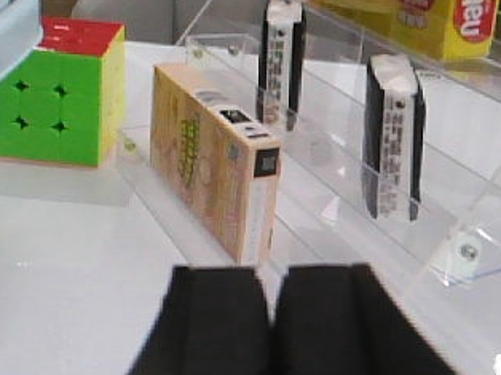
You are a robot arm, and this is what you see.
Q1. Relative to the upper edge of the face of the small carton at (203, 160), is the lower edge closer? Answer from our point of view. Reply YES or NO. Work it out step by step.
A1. Normal (right, down, forward): [-0.88, 0.13, -0.46]
Result: NO

